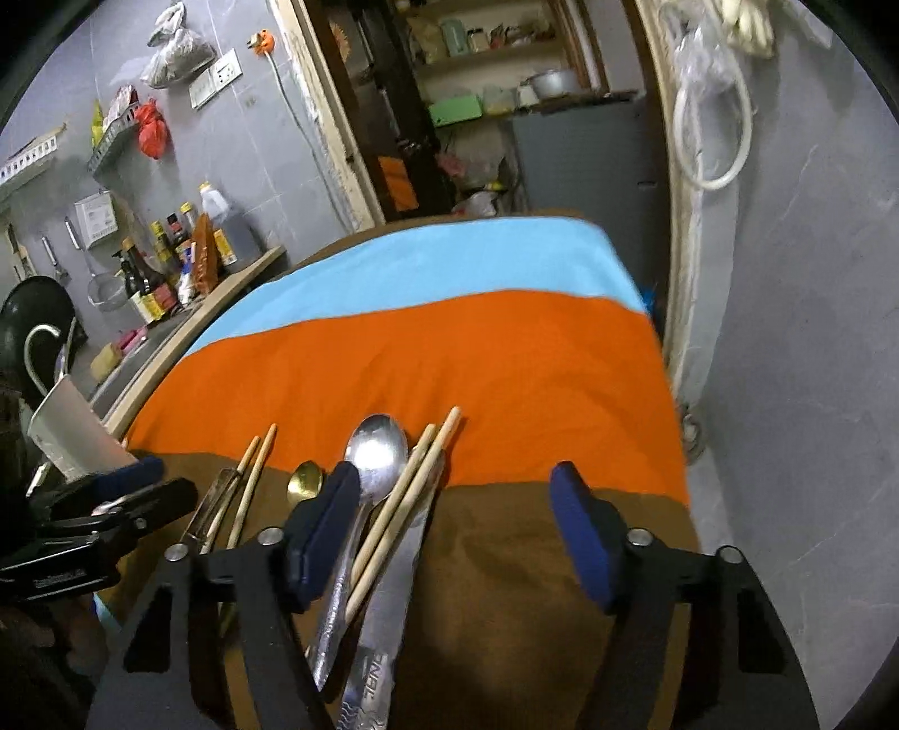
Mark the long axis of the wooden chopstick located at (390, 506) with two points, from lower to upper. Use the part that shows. (347, 587) and (434, 424)
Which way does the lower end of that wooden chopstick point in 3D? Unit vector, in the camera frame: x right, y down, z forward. (-0.37, 0.63, -0.68)
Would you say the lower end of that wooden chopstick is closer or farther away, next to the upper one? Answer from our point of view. closer
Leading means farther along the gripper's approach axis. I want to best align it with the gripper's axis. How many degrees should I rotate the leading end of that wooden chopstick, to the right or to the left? turn it 24 deg left
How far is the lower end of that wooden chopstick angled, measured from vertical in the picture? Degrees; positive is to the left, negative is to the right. 28
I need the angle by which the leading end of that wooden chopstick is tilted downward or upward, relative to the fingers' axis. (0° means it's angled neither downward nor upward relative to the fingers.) 30 deg up
